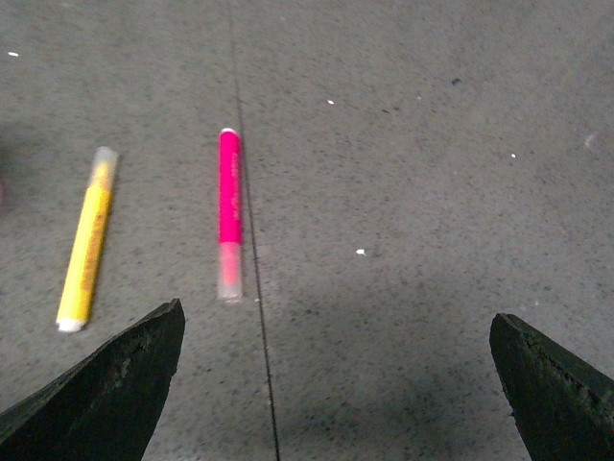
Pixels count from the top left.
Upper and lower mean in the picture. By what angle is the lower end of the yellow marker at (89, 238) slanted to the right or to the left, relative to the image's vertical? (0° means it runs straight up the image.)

to the left by 12°

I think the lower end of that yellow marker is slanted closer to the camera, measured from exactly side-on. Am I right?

yes

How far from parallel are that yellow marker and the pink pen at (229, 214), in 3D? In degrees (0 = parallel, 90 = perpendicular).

4°

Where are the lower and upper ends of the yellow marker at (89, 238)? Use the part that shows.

(69, 332) and (108, 147)

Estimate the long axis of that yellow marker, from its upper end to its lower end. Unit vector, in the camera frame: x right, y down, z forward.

x=0.09, y=0.86, z=-0.50

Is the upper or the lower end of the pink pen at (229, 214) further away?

the upper end

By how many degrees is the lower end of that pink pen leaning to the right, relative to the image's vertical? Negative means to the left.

1

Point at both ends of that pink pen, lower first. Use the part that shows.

(231, 299) and (229, 128)

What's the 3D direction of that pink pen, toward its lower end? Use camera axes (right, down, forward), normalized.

x=0.10, y=0.89, z=-0.44

